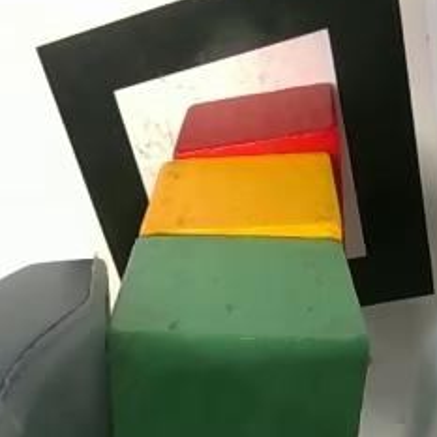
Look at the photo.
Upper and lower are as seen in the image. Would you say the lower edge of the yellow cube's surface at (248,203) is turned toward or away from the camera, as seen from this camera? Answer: toward the camera
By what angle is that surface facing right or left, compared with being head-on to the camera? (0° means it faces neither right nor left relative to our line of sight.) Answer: left by 4°
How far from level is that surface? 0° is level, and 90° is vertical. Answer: 90°
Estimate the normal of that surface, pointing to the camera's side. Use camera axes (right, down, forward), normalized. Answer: [-0.04, -0.91, -0.42]
